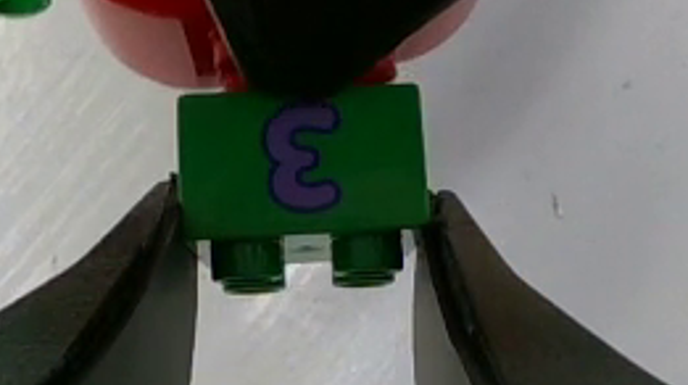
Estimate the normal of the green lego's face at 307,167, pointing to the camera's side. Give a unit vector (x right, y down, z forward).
(0.01, -0.07, -1.00)
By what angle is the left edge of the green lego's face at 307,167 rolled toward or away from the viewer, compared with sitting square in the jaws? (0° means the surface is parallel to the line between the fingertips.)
1° toward the viewer
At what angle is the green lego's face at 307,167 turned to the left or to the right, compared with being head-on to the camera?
2° to the left
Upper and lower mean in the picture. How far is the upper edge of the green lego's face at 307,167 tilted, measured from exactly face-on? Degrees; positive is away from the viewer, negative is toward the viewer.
5
